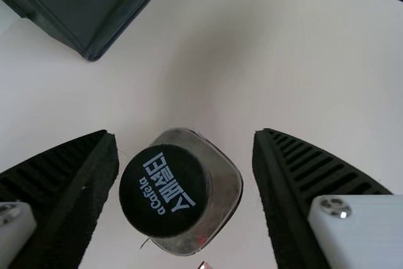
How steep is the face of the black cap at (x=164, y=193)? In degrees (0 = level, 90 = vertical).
0 deg
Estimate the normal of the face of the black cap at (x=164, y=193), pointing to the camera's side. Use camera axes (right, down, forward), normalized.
[-0.07, -0.17, -0.98]
